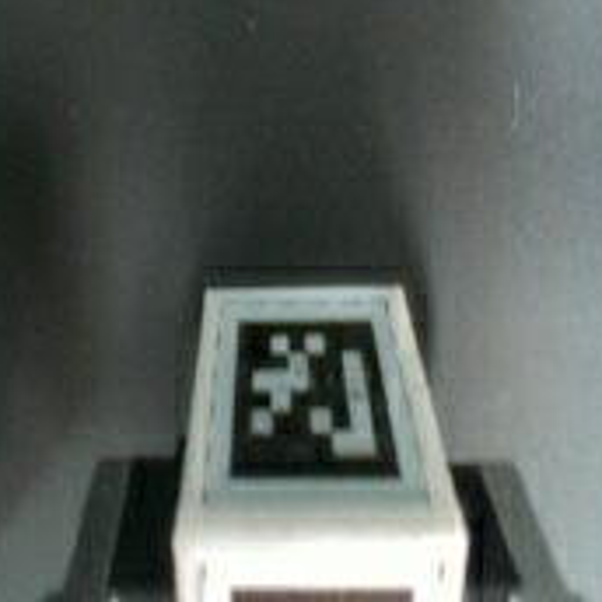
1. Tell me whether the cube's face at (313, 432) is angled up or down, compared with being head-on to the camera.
up
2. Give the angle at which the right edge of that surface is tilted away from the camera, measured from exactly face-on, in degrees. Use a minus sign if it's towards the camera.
4
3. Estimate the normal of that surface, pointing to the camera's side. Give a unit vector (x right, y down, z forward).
x=0.04, y=-0.83, z=-0.56
